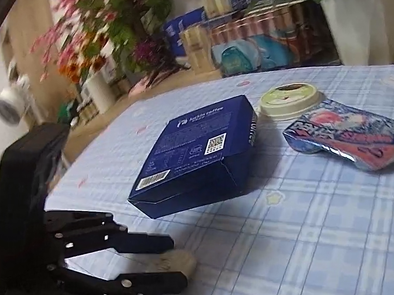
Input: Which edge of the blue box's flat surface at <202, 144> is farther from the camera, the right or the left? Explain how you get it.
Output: Normal (right, down, forward): x=-0.43, y=-0.79, z=-0.44
Result: left
